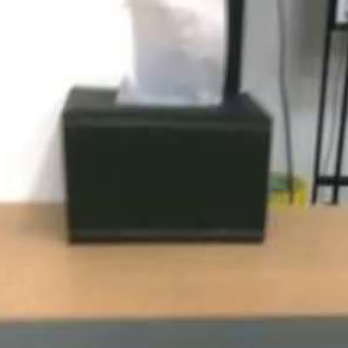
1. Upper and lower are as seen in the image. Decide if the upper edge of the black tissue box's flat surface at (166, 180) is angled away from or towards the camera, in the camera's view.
Towards the camera
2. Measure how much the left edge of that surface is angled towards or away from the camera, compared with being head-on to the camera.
5° towards the camera
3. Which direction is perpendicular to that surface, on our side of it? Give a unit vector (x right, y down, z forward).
[0.10, 0.22, -0.97]
